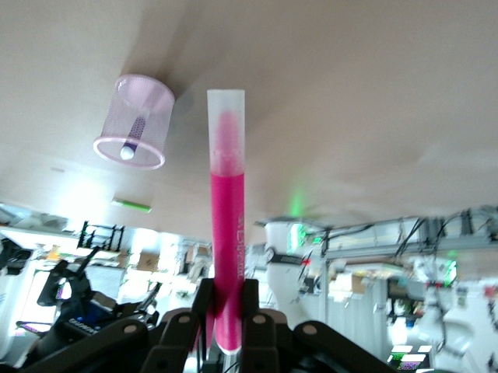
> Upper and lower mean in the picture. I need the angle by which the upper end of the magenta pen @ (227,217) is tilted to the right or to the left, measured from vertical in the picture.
to the left by 1°
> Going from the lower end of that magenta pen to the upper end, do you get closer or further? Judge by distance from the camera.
closer
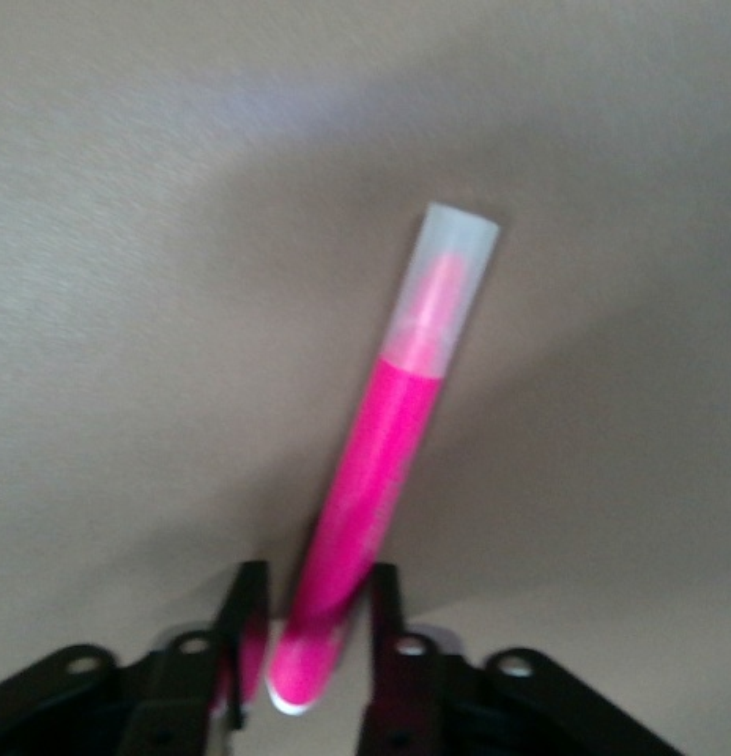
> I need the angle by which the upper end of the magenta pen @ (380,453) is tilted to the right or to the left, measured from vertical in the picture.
to the right by 20°
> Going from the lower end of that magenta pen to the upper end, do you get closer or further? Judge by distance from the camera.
closer
